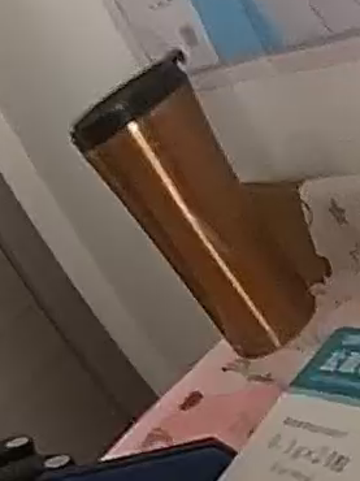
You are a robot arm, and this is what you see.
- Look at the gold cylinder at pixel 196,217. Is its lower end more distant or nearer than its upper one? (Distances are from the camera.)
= More distant
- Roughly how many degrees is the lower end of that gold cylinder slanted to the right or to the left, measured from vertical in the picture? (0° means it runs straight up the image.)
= Right by 31 degrees
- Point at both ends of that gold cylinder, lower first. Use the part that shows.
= 279,346 and 120,85
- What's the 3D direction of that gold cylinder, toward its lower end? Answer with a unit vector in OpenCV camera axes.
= x=0.52, y=0.78, z=0.34
